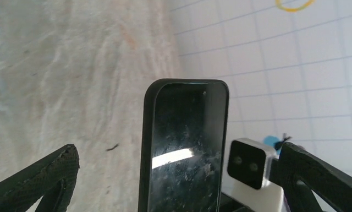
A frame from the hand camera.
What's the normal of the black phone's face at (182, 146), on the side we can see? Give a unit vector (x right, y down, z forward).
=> x=0.62, y=0.22, z=-0.75
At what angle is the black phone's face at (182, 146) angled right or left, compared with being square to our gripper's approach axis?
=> 40 degrees right
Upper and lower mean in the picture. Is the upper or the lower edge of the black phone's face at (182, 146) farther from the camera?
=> lower
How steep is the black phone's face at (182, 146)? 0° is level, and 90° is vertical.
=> 25 degrees
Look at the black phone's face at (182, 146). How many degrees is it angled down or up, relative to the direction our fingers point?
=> 17 degrees up
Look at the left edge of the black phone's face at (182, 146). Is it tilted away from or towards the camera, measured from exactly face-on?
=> towards
